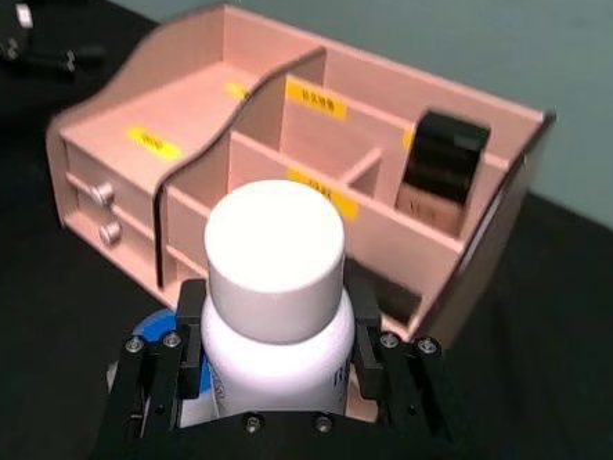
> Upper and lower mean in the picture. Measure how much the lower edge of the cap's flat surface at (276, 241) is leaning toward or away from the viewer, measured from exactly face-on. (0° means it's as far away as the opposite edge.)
41° toward.
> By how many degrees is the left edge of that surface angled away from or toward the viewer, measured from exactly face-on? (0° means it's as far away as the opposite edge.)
3° away.
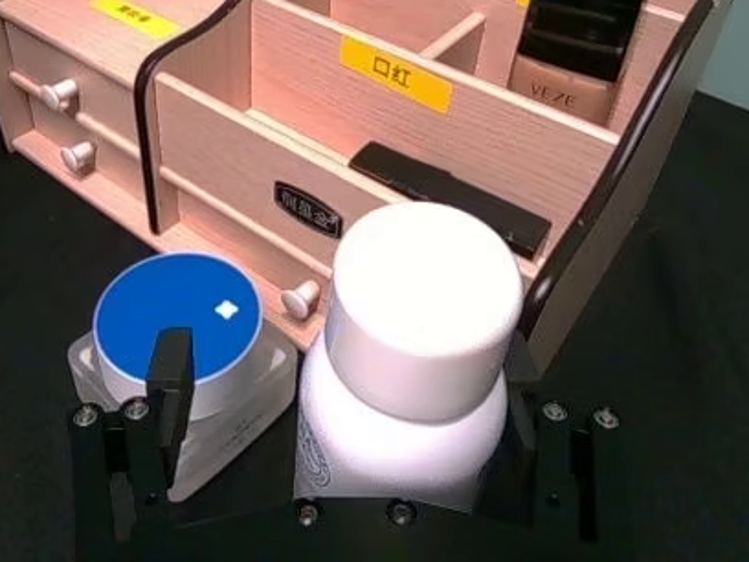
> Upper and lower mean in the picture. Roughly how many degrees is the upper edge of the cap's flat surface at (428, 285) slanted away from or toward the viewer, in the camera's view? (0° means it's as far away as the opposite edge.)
33° away.
